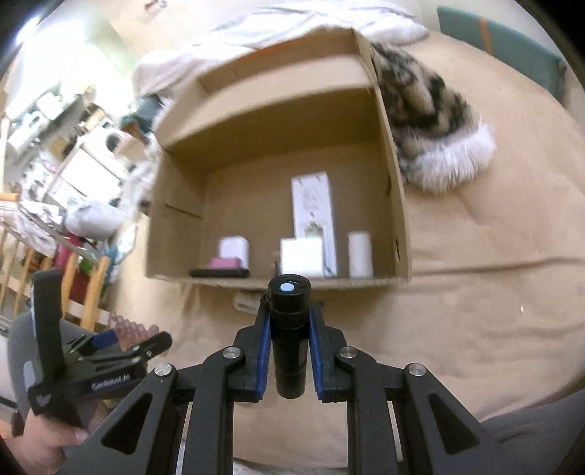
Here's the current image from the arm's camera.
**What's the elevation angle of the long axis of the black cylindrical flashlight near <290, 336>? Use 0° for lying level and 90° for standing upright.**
45°.

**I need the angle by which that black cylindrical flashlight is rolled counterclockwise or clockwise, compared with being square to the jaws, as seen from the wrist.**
Counterclockwise by 1°.

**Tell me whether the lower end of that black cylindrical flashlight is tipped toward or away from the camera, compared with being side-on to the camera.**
Away from the camera.

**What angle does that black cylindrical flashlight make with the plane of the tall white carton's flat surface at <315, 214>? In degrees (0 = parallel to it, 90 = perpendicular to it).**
25°.

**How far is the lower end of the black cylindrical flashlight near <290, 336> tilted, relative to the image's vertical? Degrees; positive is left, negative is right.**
-1

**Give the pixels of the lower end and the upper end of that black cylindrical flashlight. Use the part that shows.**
<291, 398> and <289, 274>

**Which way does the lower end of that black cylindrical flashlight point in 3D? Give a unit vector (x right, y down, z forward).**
[0.01, 0.96, 0.29]

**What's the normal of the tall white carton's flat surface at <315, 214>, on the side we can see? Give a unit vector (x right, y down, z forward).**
[-0.34, -0.17, -0.93]

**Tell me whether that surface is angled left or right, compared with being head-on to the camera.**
Left.

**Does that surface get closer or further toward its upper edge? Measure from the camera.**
Further.

